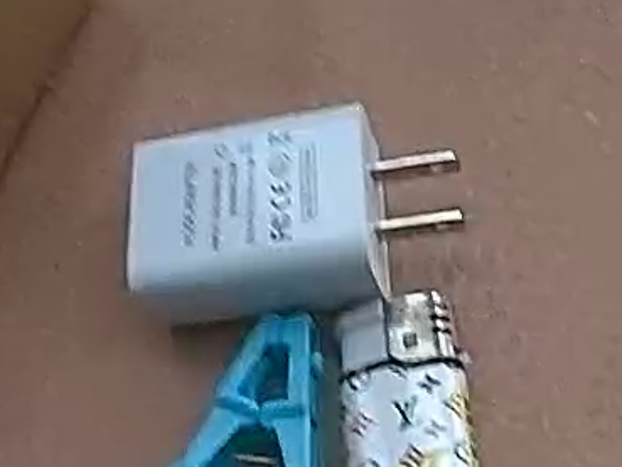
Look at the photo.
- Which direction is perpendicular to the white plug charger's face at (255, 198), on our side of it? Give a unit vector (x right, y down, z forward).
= [-0.24, -0.43, -0.87]
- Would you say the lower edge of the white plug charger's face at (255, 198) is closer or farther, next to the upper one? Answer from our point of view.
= closer
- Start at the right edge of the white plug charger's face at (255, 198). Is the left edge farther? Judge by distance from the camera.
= yes
